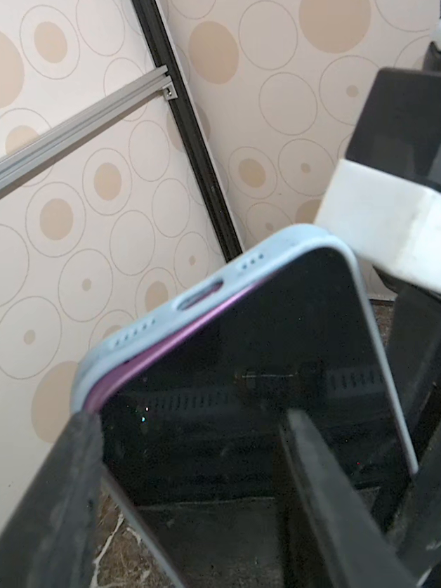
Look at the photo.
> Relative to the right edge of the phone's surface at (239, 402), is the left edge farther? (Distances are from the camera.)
no
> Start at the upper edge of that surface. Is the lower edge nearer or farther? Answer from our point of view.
farther
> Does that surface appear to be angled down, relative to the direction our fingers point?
no
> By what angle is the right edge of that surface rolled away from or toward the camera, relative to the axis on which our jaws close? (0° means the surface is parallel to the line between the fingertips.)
20 degrees away
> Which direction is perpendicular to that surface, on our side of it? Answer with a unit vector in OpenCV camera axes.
x=0.41, y=0.45, z=-0.79
